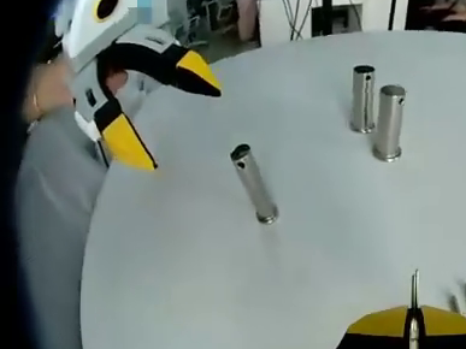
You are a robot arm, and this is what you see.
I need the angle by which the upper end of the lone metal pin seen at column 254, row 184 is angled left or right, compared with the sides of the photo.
Left by 25°
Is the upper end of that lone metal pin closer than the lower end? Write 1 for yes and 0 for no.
1
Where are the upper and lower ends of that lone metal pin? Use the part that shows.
column 237, row 146 and column 273, row 222
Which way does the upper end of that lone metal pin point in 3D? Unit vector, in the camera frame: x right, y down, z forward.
x=-0.38, y=-0.68, z=-0.63
